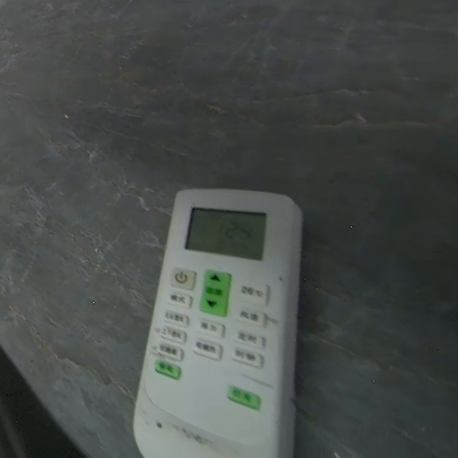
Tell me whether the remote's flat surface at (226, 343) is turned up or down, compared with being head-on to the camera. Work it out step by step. Normal (right, down, forward): (-0.29, -0.50, -0.82)
Result: Up.
